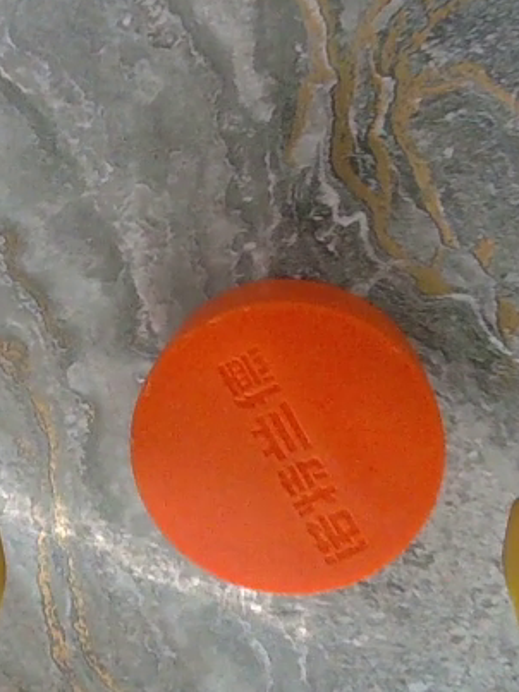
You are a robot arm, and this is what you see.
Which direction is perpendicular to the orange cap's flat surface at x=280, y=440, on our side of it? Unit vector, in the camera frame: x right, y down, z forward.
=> [-0.07, 0.24, -0.97]
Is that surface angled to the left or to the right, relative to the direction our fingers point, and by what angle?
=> 5 degrees to the left.
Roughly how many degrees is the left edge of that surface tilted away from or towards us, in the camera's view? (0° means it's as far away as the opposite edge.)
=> 3 degrees away from us.
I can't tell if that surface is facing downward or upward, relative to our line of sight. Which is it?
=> Downward.
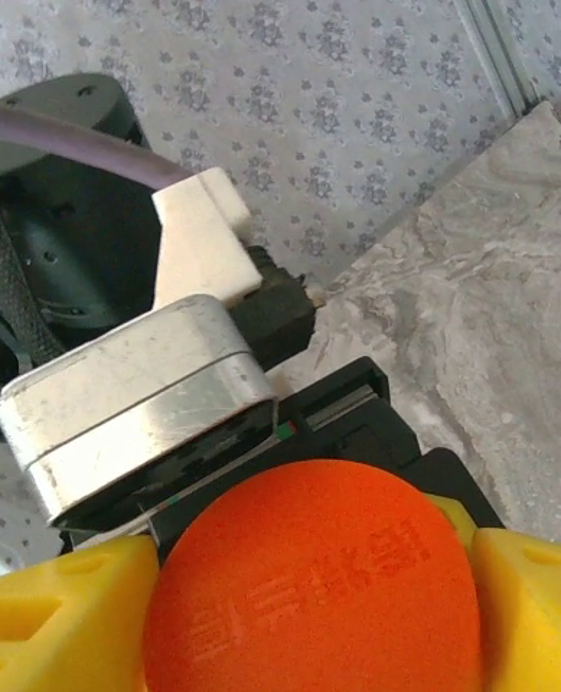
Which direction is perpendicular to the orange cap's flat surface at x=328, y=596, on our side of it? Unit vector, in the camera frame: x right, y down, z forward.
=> [-0.07, -0.68, -0.73]
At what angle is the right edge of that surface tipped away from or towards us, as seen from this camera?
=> 0 degrees.
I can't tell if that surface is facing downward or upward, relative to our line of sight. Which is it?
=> Upward.
